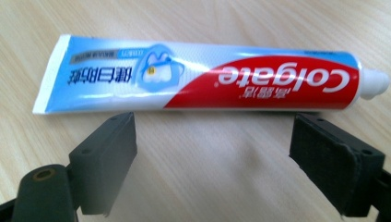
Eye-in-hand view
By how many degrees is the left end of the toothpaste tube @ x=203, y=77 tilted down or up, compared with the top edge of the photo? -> 3° up.
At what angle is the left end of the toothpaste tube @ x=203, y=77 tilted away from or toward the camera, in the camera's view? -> 3° away.
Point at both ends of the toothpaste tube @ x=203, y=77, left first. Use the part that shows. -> x=29, y=69 and x=388, y=87
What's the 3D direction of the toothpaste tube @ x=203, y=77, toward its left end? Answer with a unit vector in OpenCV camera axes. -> (-1.00, -0.06, 0.05)
